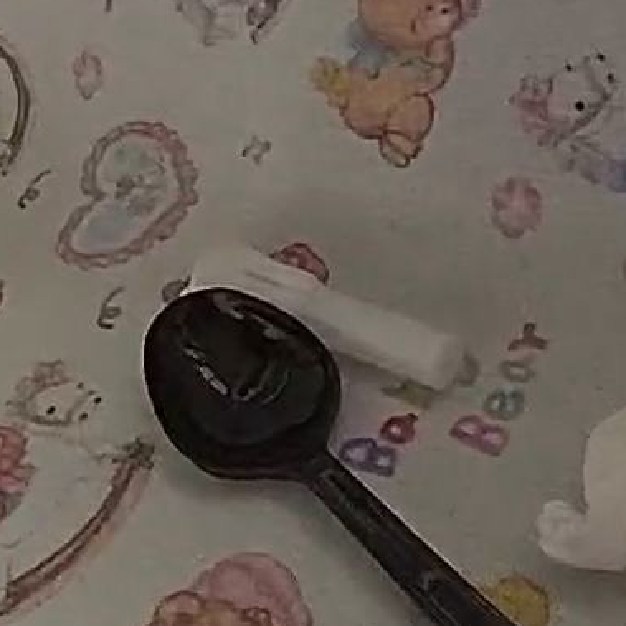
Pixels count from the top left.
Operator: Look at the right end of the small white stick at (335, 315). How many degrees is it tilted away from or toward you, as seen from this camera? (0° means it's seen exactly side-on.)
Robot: 29° toward me
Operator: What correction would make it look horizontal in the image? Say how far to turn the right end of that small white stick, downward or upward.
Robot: turn it 27° upward
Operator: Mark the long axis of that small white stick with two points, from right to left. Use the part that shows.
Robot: (469, 383) and (202, 246)
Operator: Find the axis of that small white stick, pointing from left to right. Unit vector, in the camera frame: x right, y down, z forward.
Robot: (0.78, 0.40, -0.49)
